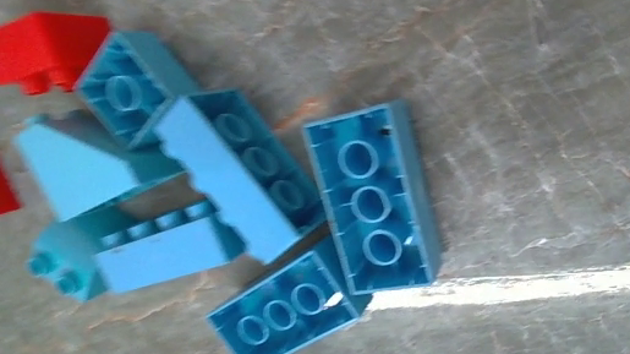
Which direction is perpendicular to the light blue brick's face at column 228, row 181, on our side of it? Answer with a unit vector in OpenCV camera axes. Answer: [-0.43, 0.24, -0.87]
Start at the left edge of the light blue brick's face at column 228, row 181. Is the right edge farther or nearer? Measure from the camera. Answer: Nearer.
